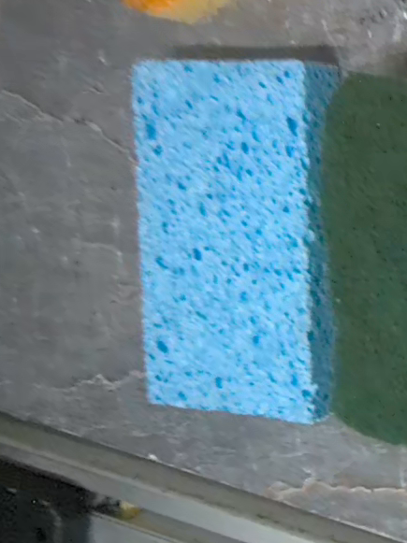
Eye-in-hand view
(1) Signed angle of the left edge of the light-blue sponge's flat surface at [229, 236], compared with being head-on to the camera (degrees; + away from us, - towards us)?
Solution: 52
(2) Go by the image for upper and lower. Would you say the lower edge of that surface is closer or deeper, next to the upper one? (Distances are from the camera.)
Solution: Deeper
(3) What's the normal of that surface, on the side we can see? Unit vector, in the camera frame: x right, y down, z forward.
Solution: x=-0.80, y=0.14, z=-0.59
